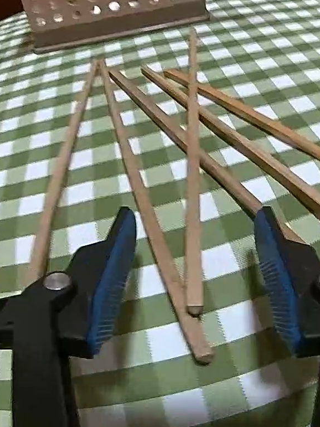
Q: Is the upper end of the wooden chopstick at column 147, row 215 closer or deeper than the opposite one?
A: deeper
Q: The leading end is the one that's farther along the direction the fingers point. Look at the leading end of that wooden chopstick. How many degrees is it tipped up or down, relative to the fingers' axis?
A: up by 22 degrees
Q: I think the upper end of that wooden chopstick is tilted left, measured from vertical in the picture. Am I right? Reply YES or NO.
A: YES
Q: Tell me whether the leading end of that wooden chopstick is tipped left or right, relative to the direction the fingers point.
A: left
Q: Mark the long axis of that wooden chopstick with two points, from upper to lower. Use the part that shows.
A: column 100, row 61 and column 205, row 363
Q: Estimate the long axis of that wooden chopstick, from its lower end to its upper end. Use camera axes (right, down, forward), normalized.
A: (-0.28, -0.74, 0.62)
